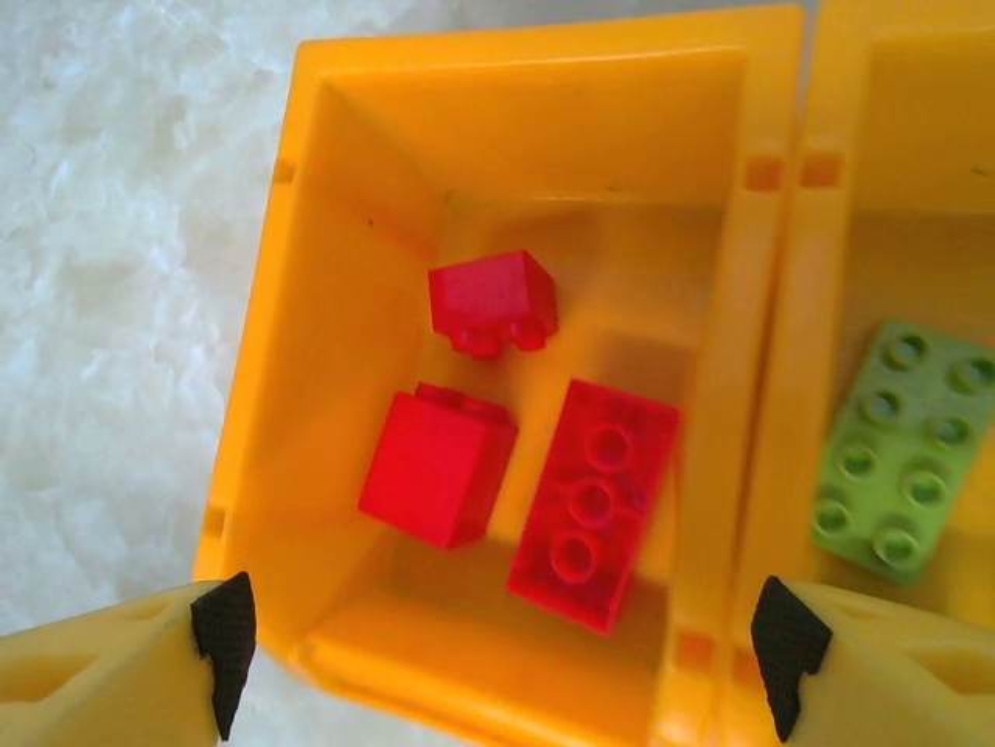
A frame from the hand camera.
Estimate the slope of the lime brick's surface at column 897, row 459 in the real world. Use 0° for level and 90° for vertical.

2°

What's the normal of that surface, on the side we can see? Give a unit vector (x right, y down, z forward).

(-0.32, -0.14, -0.94)

